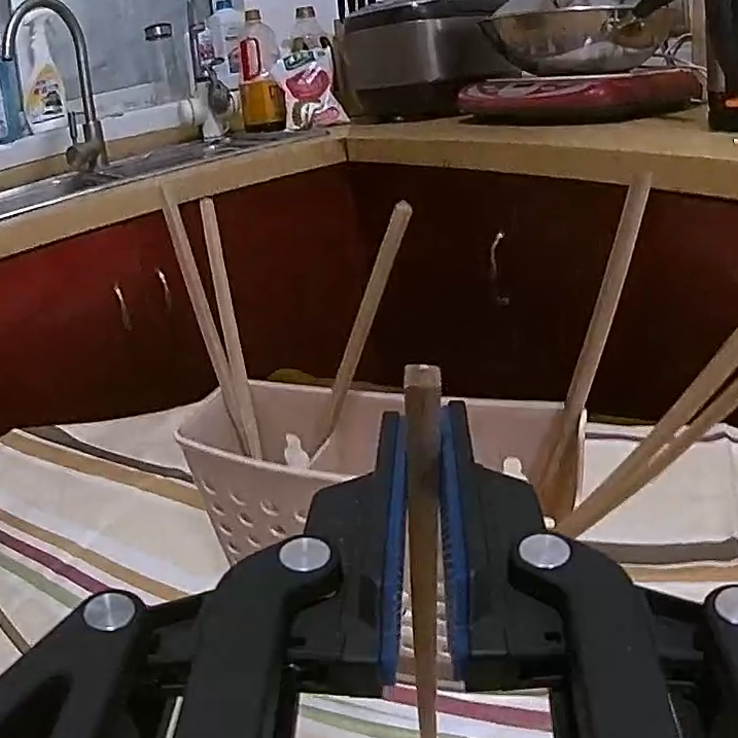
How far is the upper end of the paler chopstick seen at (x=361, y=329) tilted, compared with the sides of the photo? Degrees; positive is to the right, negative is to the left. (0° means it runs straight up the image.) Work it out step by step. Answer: Ends: upper (x=406, y=201); lower (x=318, y=456)
Result: 19
